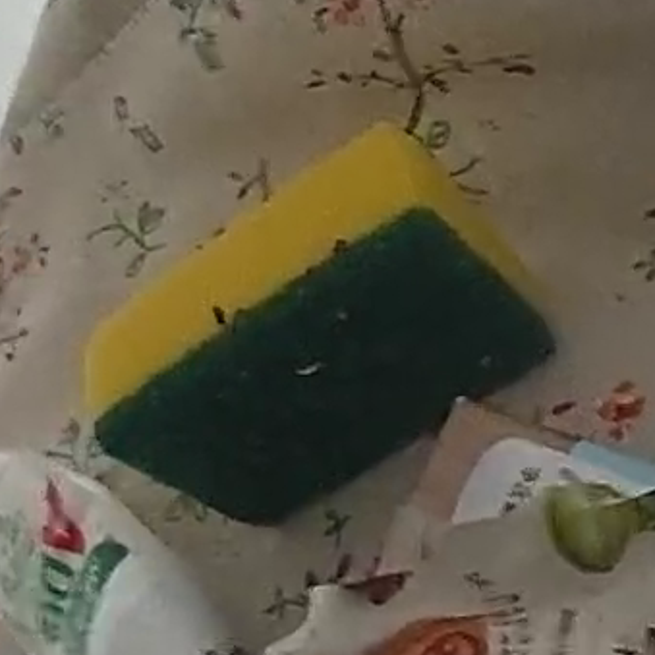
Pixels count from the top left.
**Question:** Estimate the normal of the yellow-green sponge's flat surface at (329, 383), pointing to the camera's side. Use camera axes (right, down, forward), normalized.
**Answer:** [0.14, 0.74, -0.66]

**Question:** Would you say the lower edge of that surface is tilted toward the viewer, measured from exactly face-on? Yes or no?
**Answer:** No

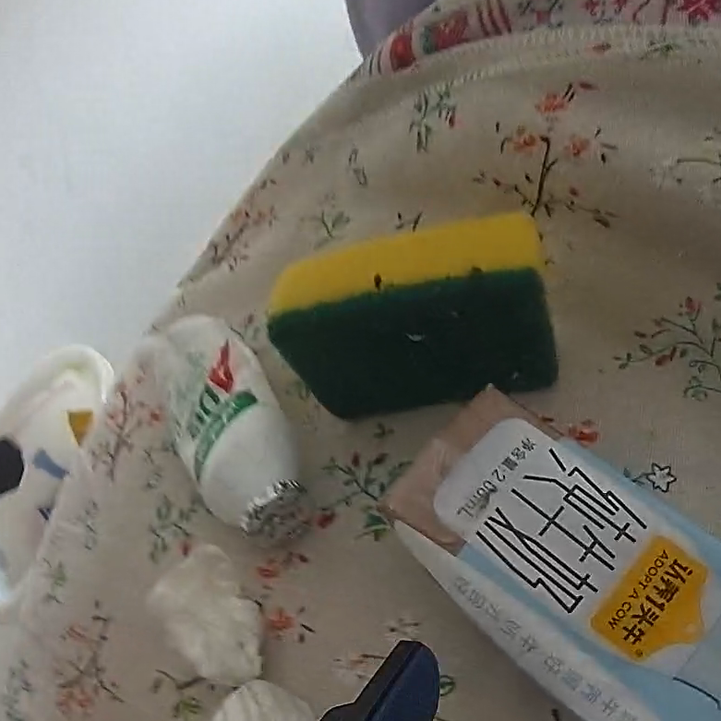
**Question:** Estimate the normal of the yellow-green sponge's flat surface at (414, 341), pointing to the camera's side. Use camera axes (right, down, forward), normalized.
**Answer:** [-0.14, 0.78, -0.61]

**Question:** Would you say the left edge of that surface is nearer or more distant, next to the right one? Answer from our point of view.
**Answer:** More distant

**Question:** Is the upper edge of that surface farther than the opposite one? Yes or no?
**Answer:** No

